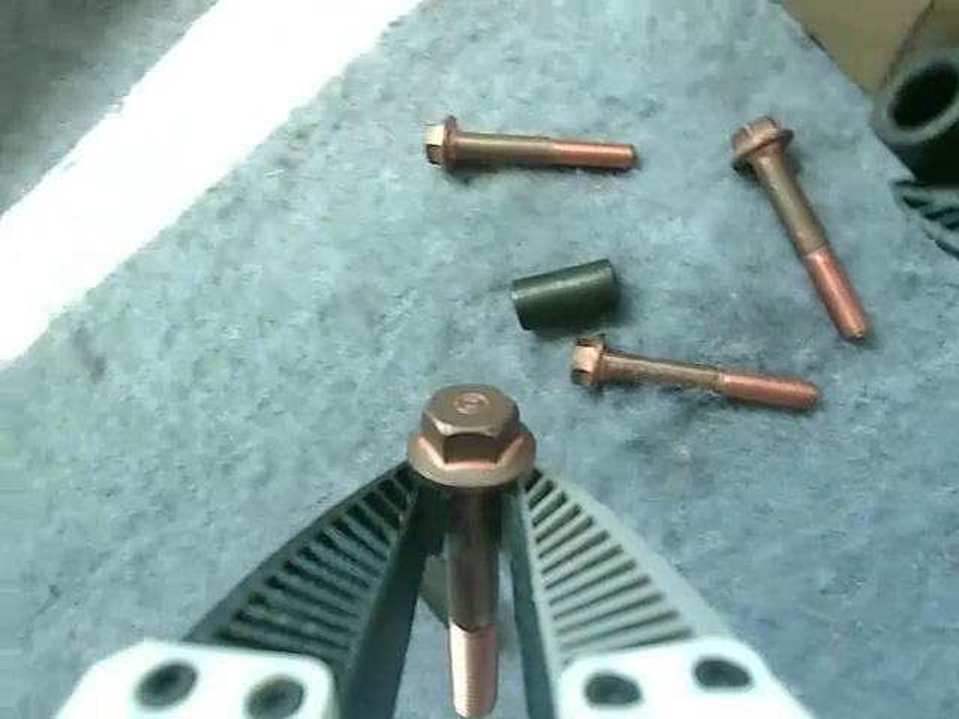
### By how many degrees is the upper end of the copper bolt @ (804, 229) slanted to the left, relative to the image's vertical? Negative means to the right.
27

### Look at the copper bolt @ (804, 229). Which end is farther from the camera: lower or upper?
Upper.

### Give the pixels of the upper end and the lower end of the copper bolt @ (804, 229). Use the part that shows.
(749, 122) and (860, 338)

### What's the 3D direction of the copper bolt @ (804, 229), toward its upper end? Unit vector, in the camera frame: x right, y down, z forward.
(-0.37, -0.91, 0.16)

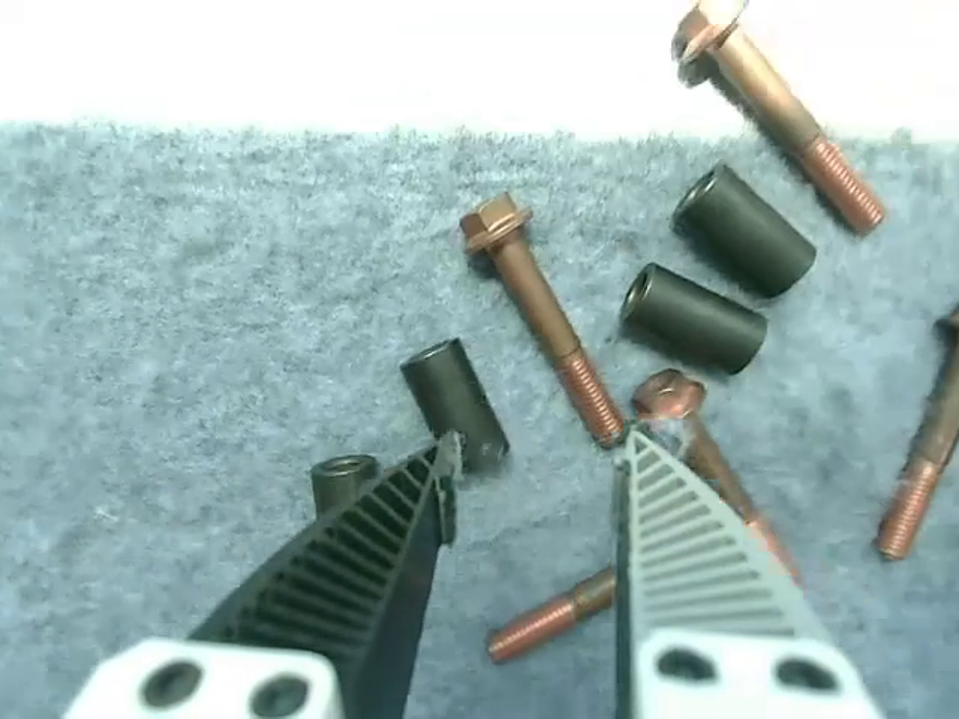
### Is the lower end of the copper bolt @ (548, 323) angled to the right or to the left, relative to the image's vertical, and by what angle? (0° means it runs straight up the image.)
30 degrees right.

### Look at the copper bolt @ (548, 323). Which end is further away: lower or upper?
Lower.

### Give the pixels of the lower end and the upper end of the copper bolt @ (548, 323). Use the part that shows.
(616, 442) and (481, 204)

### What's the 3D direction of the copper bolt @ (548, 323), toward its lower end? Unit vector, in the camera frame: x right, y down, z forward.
(0.50, 0.83, 0.23)

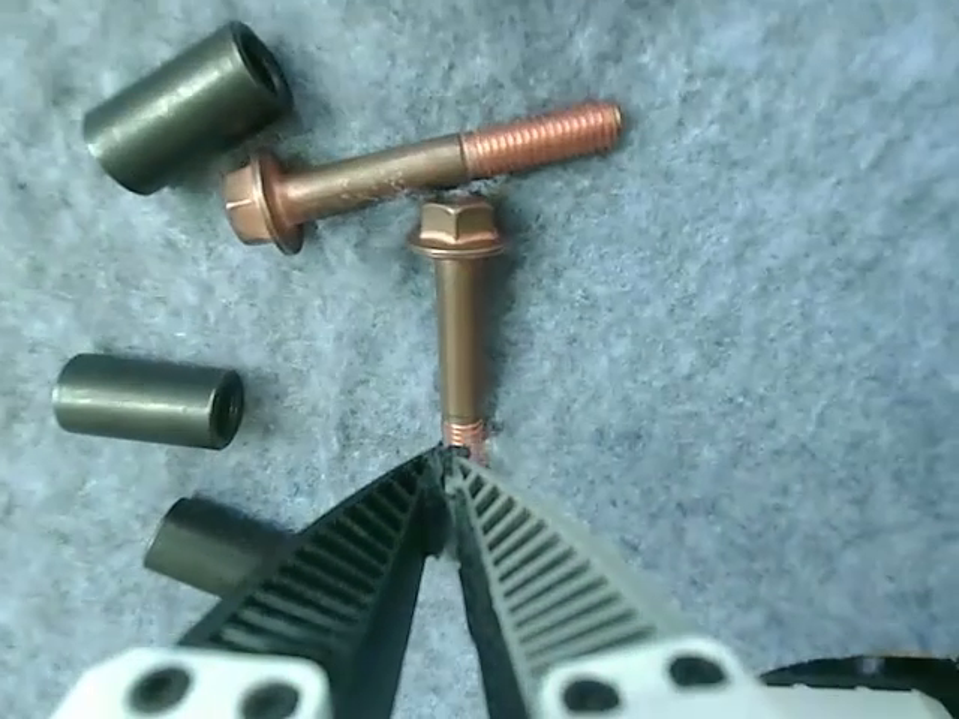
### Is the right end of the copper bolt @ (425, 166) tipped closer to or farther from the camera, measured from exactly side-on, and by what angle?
5 degrees closer.

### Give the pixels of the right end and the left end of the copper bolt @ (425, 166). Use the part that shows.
(621, 119) and (227, 213)

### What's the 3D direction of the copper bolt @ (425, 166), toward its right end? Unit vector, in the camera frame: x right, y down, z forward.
(0.97, -0.22, -0.06)

